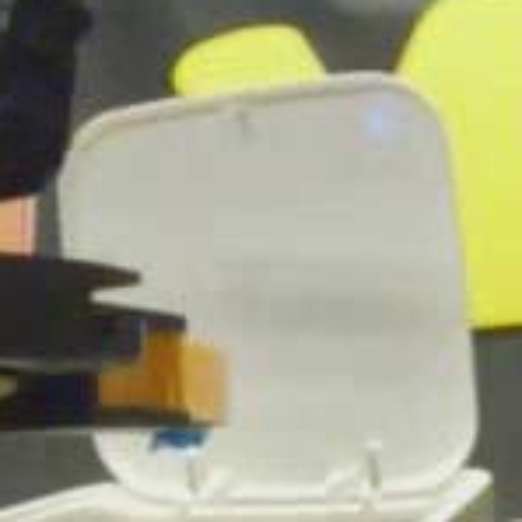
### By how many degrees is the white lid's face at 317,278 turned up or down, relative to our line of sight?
4 degrees down.

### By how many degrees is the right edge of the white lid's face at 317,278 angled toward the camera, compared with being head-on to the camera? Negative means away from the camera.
22

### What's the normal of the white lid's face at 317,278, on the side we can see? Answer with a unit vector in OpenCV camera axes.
[-0.42, 0.05, -0.91]

